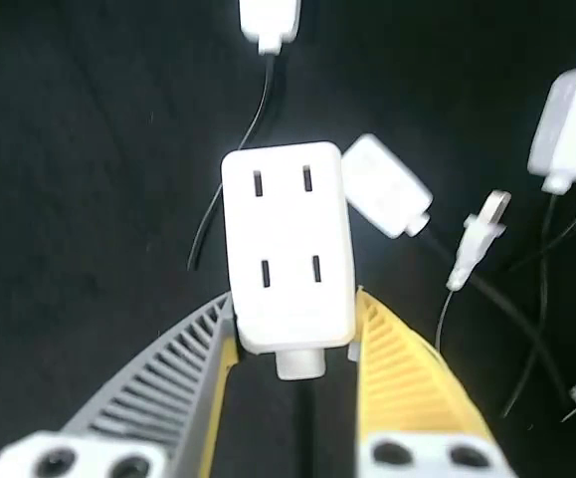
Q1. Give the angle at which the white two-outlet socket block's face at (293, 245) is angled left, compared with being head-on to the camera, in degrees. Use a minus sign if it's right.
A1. 2

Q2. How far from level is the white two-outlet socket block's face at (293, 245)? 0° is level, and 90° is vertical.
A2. 15°

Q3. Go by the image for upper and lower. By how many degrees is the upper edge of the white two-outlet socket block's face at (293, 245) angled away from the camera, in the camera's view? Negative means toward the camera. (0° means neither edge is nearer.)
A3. 5

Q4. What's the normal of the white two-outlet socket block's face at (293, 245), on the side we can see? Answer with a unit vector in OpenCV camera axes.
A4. (-0.05, -0.10, -0.99)

